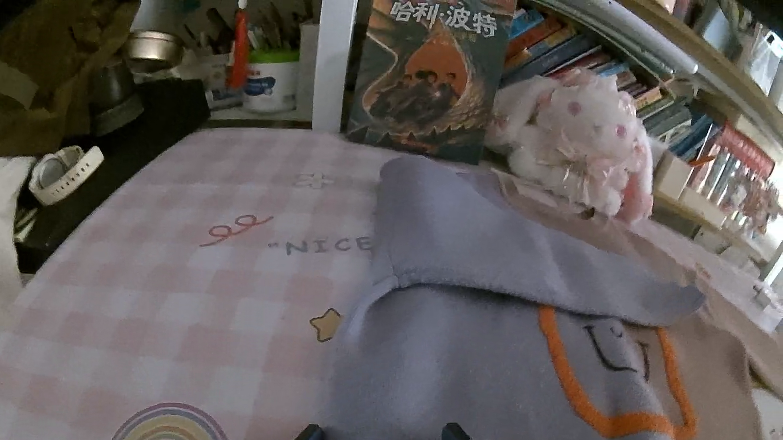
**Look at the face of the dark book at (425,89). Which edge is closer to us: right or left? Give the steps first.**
Normal (right, down, forward): (-0.24, 0.22, -0.95)
Result: the right edge

